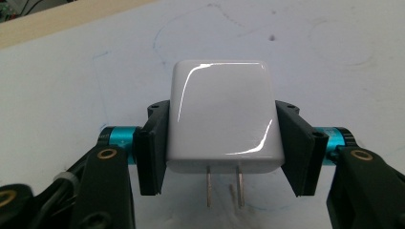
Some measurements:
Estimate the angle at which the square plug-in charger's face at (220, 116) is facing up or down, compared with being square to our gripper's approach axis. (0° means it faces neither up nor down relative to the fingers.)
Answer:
Up by 45°.
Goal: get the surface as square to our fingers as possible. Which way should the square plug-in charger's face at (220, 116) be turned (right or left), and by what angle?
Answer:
Turn it right by 1°.
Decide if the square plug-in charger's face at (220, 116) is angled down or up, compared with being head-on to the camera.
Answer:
Up.
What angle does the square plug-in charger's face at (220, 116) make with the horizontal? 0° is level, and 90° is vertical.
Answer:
3°.
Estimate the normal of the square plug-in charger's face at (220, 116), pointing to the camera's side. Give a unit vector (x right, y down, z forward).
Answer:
[-0.01, -0.46, -0.89]
